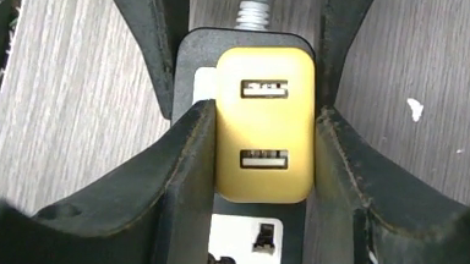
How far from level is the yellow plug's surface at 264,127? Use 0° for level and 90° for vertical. 1 deg
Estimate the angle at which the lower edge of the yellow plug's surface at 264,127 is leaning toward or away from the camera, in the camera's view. Away by 3 deg
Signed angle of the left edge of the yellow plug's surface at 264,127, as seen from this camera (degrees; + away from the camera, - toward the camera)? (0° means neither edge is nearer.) 3
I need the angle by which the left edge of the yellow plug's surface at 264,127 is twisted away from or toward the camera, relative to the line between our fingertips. Away by 3 deg
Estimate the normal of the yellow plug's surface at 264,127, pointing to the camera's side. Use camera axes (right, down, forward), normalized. (-0.11, 0.06, -0.99)
